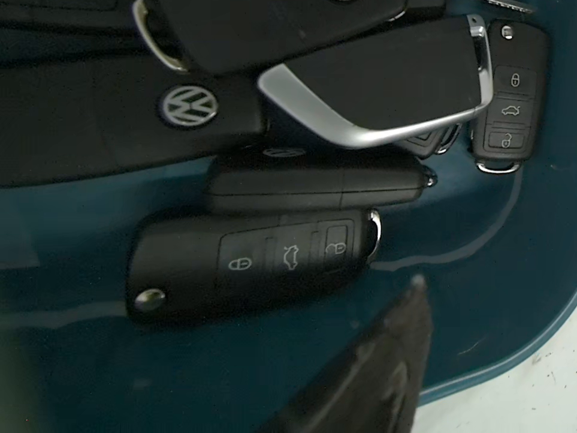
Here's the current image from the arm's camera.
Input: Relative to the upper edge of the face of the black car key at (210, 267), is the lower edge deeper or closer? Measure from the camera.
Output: deeper
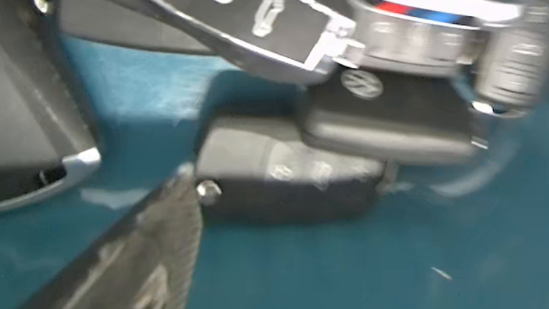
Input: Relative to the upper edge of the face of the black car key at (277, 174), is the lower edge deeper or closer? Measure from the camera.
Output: deeper
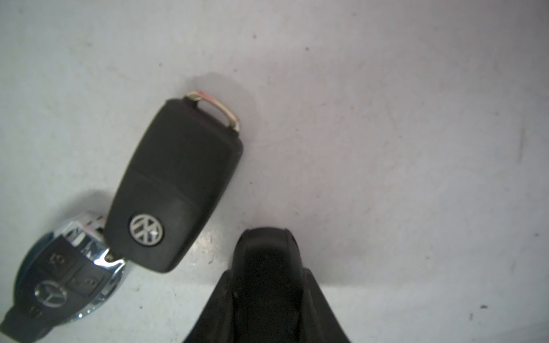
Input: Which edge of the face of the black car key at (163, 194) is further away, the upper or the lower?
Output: the lower edge
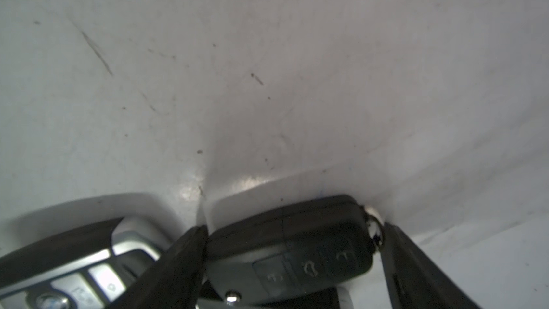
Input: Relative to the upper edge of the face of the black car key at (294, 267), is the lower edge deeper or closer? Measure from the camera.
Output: deeper
